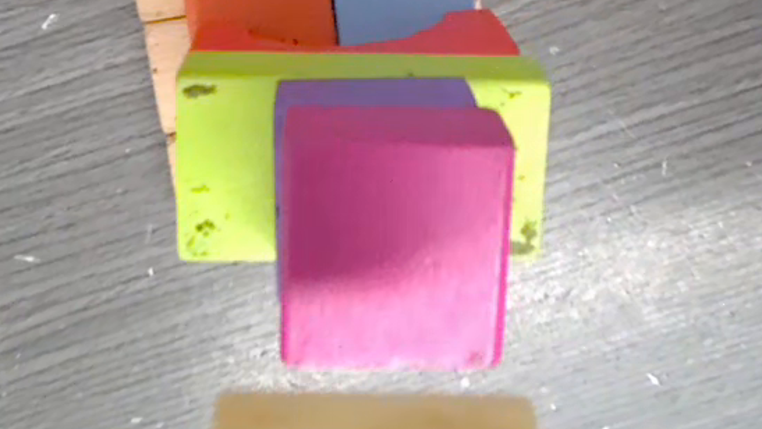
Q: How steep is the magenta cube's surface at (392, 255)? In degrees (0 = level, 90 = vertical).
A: 2°.
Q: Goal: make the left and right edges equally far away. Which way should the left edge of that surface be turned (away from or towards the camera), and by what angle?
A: Turn it away from the camera by 5°.
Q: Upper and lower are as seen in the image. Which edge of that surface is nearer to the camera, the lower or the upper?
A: The upper edge.
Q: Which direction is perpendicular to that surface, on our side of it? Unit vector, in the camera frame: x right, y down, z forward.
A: x=0.07, y=0.37, z=-0.93
